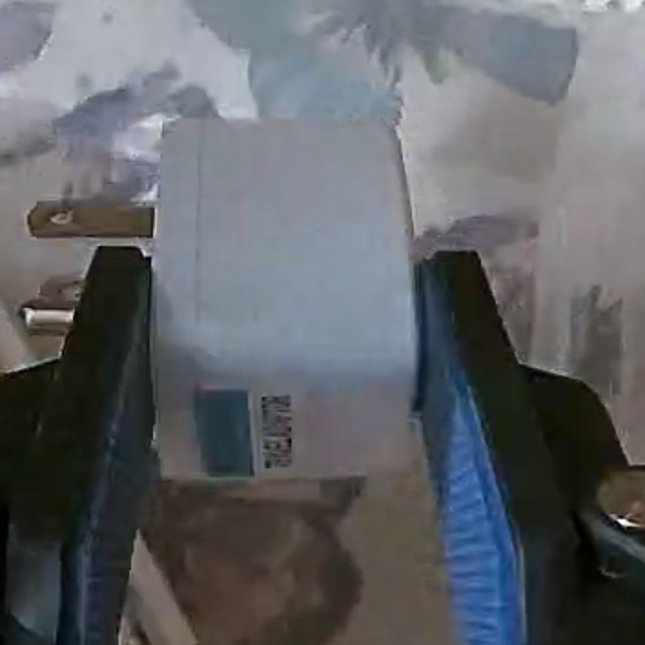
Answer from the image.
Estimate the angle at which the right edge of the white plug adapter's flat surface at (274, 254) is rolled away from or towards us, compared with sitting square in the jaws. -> Away by 1 degree
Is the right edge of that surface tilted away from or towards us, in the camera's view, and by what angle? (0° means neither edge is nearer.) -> Away by 1 degree
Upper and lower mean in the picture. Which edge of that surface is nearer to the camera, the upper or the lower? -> Lower
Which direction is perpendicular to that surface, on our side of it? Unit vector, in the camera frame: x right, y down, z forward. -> x=0.05, y=-0.58, z=-0.81
